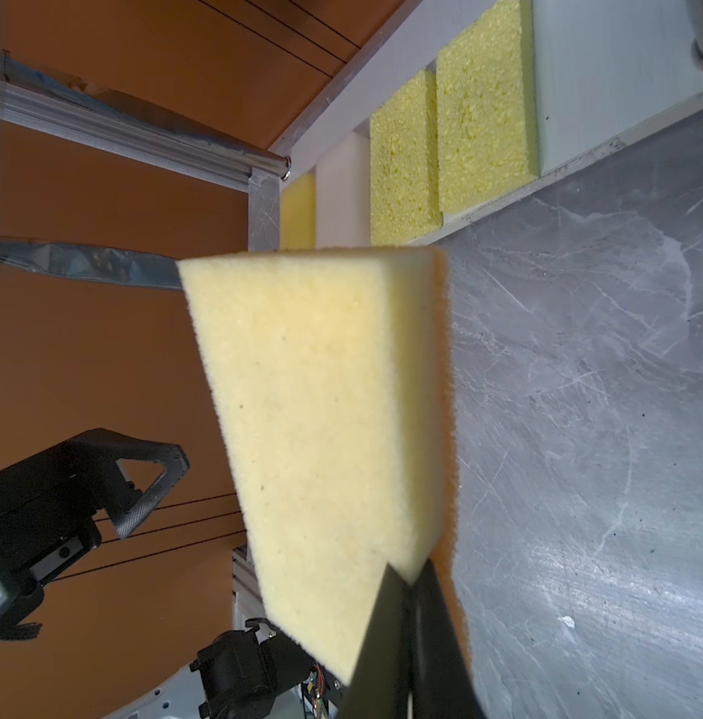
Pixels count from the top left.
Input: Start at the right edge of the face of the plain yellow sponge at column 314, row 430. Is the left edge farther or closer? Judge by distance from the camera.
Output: Farther
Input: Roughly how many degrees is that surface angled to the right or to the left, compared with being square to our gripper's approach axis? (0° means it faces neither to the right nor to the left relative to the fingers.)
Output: 36° to the left
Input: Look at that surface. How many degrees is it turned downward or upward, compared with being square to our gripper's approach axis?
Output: 6° upward
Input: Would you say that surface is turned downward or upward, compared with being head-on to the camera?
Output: Downward
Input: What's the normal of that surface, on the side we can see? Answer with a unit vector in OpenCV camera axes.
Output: (-0.67, 0.32, -0.67)
